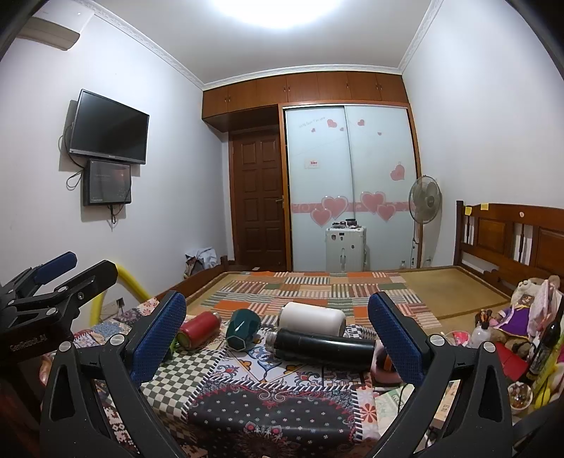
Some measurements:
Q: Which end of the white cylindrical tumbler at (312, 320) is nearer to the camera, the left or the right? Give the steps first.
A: Ends: left (279, 313); right (345, 325)
Axis, right to left (right, down, forward): [-0.88, 0.00, 0.48]
Result: Right
